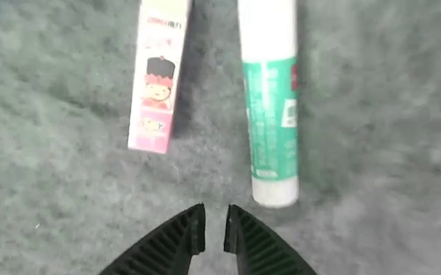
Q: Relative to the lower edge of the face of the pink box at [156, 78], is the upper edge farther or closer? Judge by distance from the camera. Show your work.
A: Normal (right, down, forward): (-0.01, 0.33, -0.94)
Result: closer
